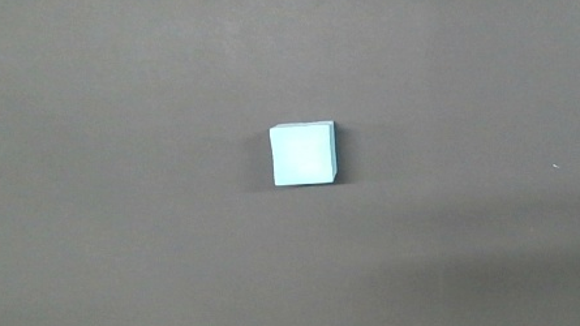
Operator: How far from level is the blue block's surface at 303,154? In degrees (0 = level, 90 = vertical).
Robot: 2 deg
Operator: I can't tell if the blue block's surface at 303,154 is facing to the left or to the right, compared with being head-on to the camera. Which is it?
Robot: Left
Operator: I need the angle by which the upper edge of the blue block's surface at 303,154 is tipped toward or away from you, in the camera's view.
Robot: Toward by 7 deg
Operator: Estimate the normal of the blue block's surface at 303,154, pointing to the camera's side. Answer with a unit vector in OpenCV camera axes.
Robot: x=-0.19, y=0.14, z=-0.97
